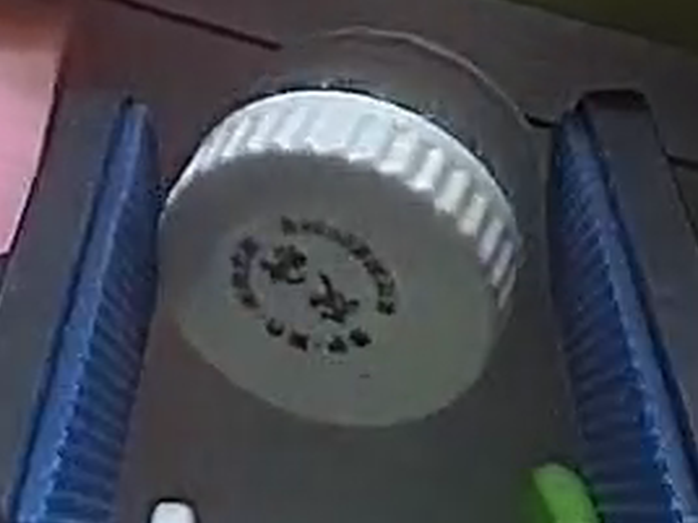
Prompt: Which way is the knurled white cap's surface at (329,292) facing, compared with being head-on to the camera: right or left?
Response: Left.

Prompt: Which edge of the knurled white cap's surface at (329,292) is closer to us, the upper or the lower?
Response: The upper edge.

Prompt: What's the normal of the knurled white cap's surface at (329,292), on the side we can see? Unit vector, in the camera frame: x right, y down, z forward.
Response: [-0.37, 0.59, -0.72]

